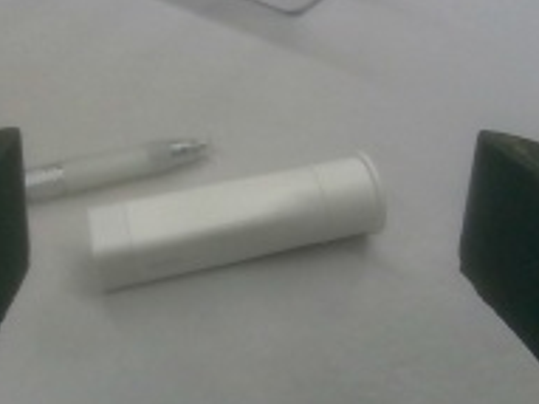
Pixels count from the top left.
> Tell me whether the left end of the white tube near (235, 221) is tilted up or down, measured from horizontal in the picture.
down
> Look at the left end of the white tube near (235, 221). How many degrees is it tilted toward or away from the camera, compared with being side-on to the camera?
toward by 10 degrees
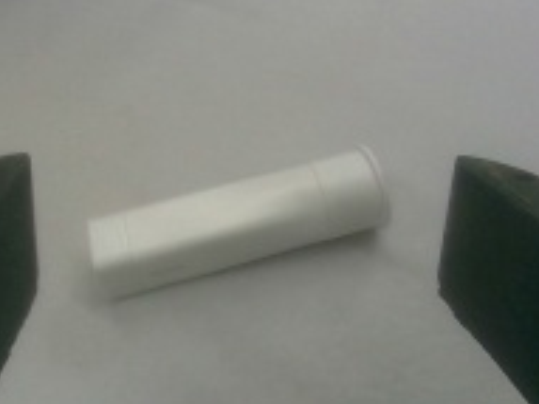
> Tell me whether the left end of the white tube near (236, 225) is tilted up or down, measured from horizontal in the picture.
down
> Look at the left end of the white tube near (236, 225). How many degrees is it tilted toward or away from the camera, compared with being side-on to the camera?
toward by 5 degrees
